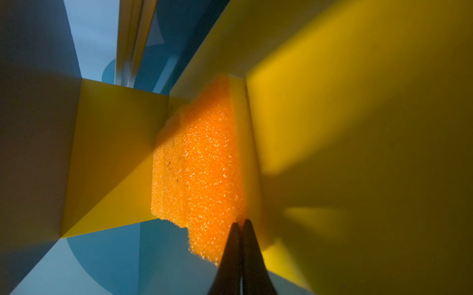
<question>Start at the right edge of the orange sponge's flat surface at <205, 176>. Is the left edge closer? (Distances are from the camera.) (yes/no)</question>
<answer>no</answer>
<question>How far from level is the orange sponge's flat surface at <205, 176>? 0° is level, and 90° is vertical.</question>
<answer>3°</answer>
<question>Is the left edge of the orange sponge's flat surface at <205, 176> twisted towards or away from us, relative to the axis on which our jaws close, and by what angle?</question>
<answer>away by 53°</answer>
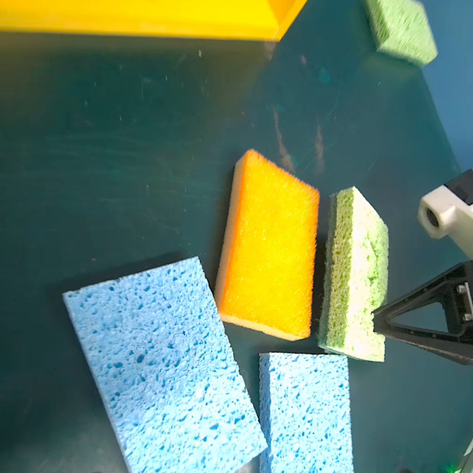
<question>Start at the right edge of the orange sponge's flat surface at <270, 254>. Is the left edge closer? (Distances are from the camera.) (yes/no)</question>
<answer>yes</answer>
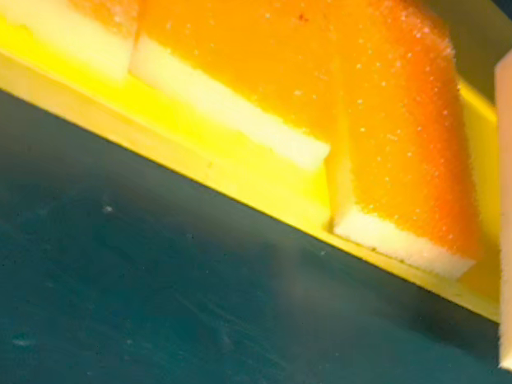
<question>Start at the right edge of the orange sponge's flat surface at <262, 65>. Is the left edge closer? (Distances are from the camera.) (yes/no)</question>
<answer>yes</answer>
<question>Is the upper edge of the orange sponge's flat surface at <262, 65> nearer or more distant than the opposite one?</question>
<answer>more distant</answer>
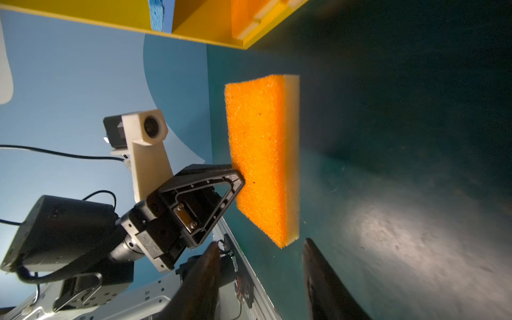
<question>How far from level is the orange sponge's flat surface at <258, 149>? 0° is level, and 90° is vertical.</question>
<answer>8°</answer>
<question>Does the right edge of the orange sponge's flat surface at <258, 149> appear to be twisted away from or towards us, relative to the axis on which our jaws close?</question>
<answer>towards</answer>
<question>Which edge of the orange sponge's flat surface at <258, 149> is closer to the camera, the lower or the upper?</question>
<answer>upper</answer>
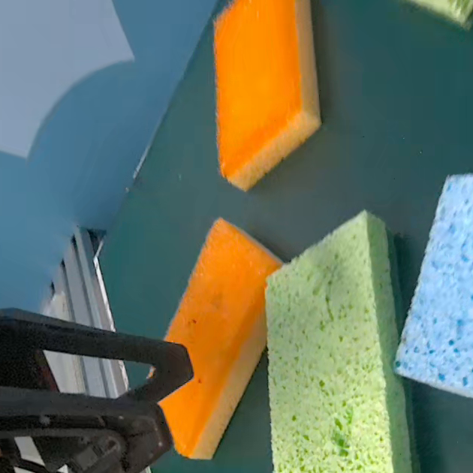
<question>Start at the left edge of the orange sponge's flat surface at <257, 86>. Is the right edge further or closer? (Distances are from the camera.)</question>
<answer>closer</answer>
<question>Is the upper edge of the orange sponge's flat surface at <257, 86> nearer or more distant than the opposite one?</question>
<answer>more distant</answer>
